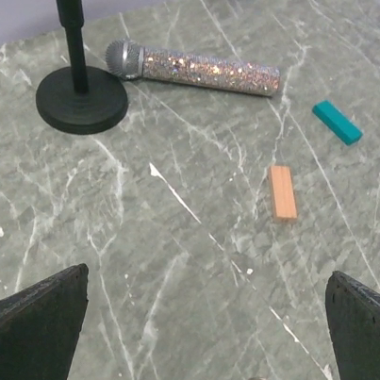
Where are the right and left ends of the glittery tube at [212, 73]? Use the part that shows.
[279, 83] and [142, 62]

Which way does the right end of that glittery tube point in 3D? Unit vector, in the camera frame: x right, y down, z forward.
x=0.99, y=0.09, z=0.12

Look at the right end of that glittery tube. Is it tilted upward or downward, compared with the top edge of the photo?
down

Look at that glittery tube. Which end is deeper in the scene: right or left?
right

